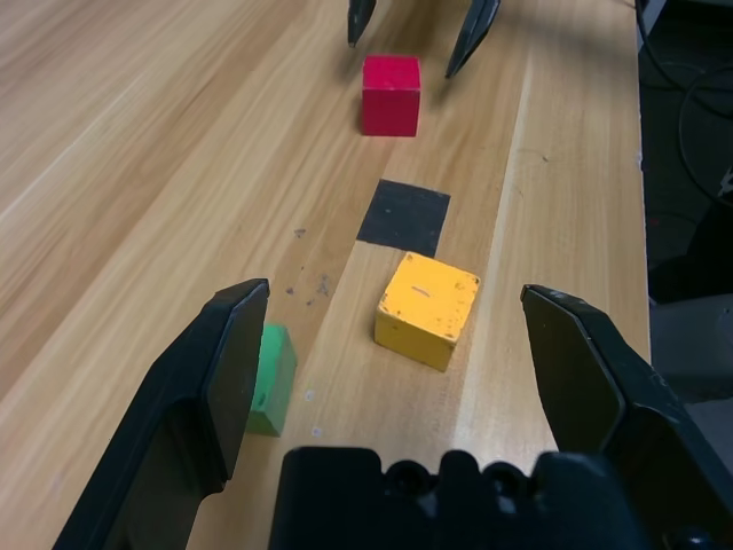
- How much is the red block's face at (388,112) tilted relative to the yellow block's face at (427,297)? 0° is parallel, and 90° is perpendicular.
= 89 deg.
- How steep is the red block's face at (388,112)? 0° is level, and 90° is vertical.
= 89 deg.
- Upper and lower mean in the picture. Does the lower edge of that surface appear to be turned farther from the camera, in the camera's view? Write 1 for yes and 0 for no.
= 1
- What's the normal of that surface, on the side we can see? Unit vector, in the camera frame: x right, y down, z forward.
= [-0.03, 0.84, -0.54]
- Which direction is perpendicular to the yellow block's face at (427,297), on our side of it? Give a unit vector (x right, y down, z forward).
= [-0.01, -0.56, -0.83]
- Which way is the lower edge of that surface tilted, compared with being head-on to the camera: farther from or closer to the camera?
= Closer to the camera.
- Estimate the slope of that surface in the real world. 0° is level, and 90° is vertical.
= 1 deg.
